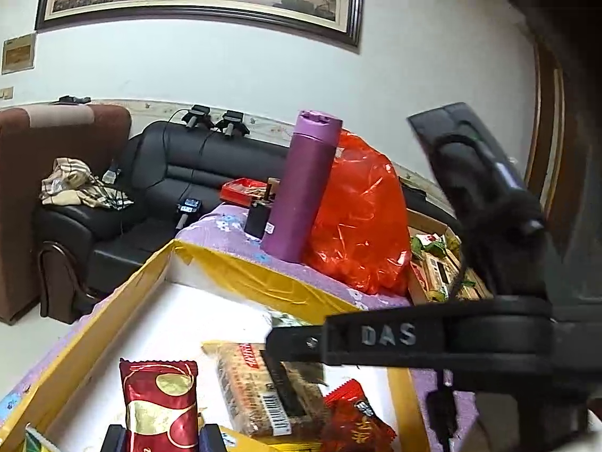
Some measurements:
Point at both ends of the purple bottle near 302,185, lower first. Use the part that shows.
275,257 and 325,113

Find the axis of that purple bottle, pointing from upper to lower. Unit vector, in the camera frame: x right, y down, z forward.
[-0.38, 0.92, 0.09]

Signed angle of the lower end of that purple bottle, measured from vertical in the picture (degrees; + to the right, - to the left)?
-19

